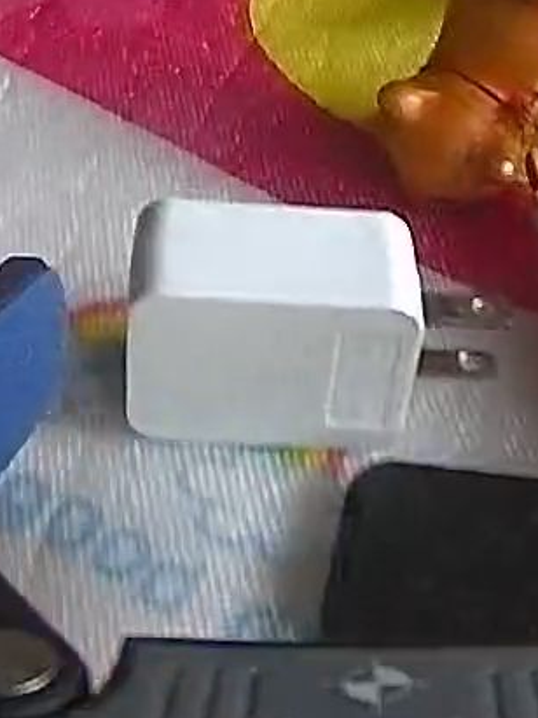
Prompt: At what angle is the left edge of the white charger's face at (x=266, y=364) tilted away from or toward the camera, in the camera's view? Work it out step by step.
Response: Normal (right, down, forward): [0.00, 0.69, -0.72]
Result: 0°.

